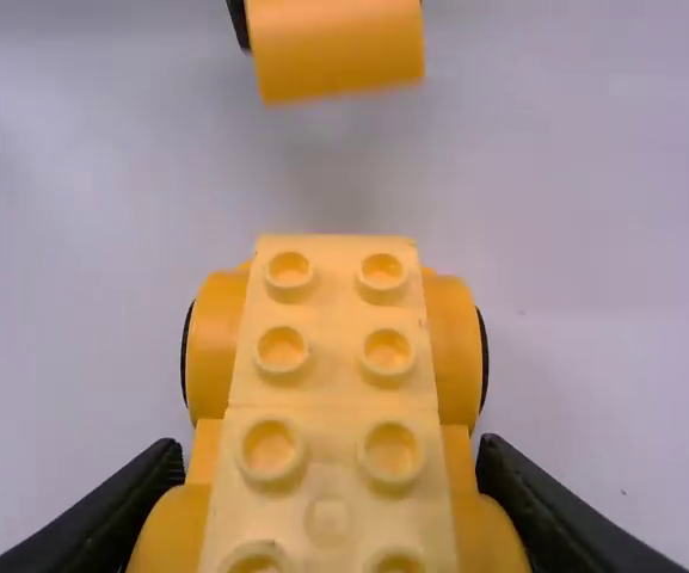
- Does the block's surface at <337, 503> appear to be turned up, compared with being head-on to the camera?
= Yep
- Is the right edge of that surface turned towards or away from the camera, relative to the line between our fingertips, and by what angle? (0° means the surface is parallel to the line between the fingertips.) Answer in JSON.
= {"direction": "none", "degrees": 0}
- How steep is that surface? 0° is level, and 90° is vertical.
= 3°
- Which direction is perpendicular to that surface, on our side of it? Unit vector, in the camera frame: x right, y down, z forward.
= (0.02, -0.59, -0.81)
